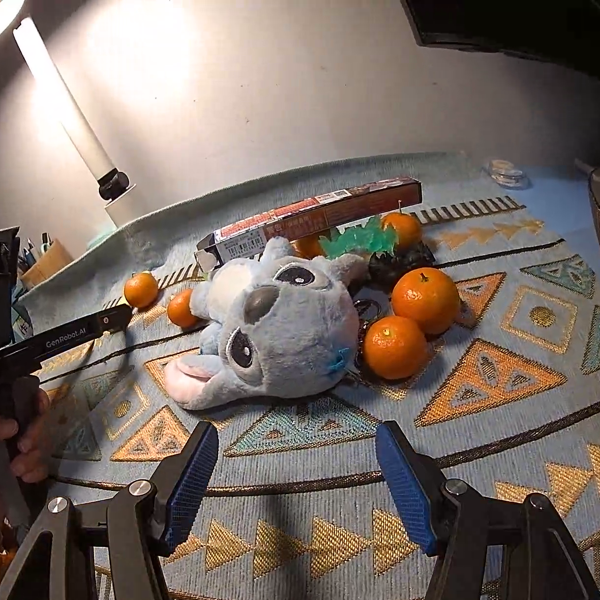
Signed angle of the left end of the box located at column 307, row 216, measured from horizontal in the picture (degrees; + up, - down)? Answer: -17
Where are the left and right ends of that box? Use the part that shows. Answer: column 195, row 258 and column 421, row 187
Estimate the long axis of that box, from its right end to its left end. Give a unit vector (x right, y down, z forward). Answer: x=-0.94, y=0.34, z=-0.06
